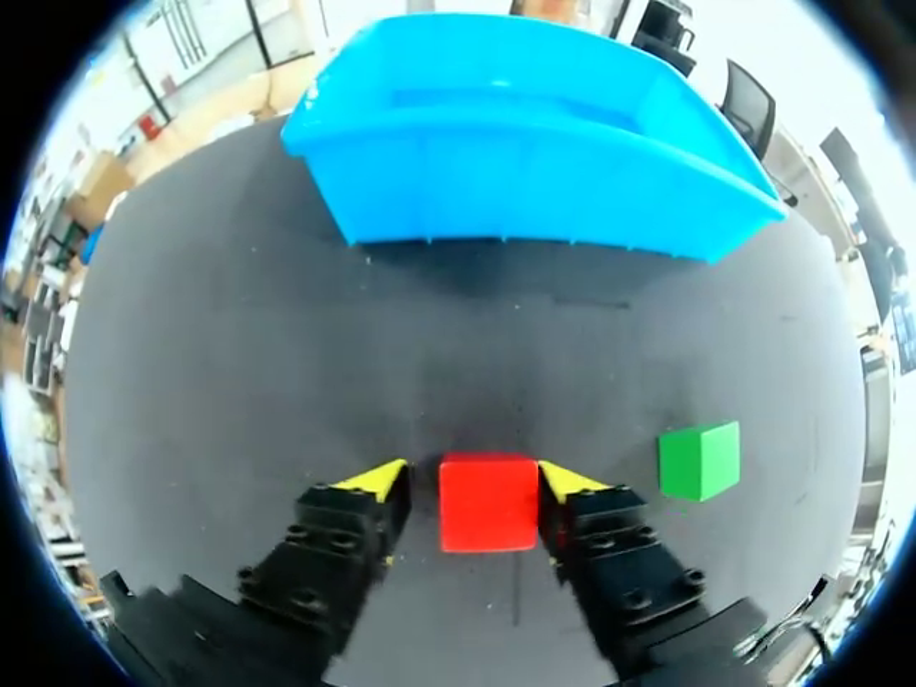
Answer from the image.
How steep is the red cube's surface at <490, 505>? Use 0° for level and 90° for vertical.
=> 2°
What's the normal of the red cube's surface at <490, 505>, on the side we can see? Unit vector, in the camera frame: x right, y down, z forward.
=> [0.03, -0.24, -0.97]
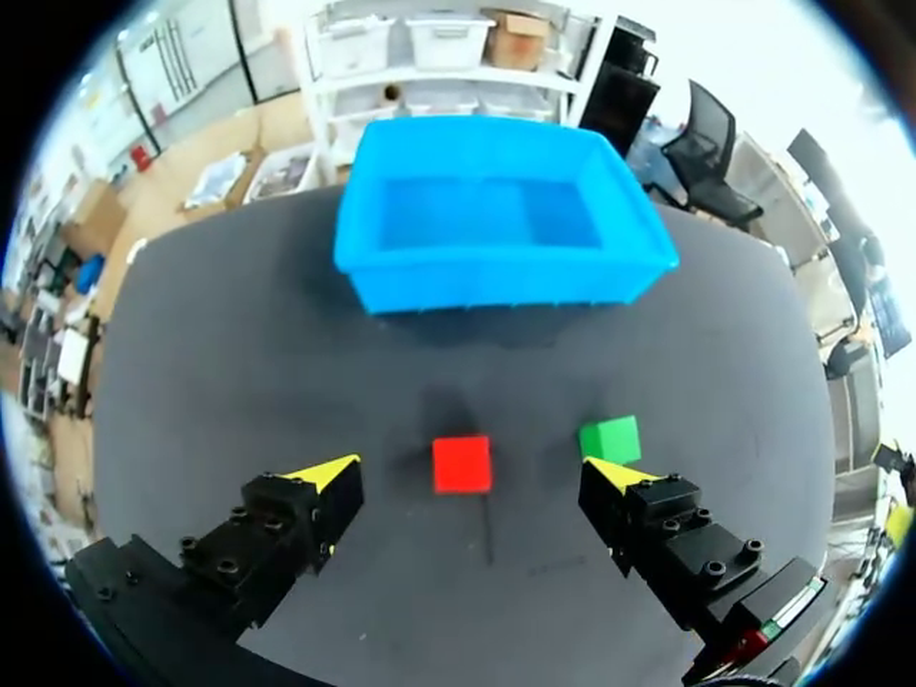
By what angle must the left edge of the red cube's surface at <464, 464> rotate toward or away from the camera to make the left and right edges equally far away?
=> Turn it away from the camera by 3°
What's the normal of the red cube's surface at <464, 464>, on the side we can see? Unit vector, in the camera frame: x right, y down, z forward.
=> [0.04, -0.37, -0.93]
